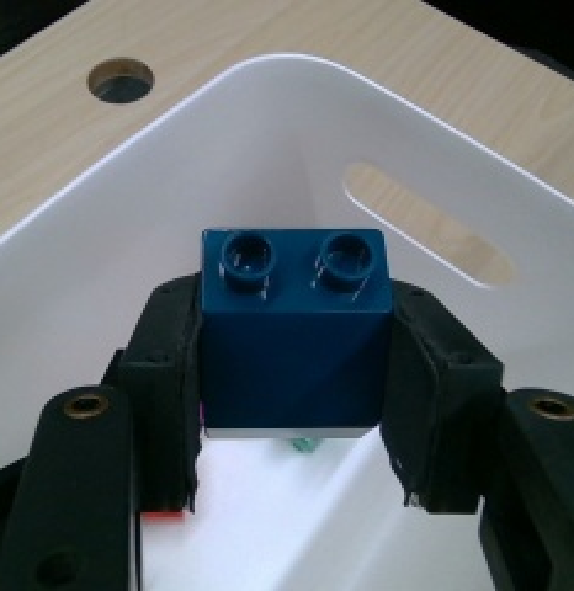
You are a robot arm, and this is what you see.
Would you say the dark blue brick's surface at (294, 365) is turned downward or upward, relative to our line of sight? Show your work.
Normal (right, down, forward): (0.07, 0.36, -0.93)
Result: Down
